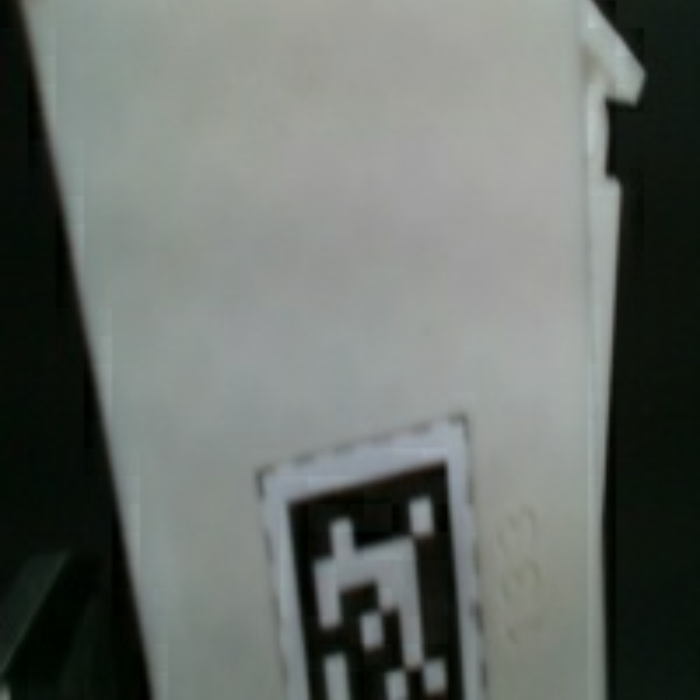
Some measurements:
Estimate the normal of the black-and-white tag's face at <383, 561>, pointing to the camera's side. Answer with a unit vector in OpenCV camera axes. [-0.01, 0.30, -0.95]
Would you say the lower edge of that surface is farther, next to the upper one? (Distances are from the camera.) yes
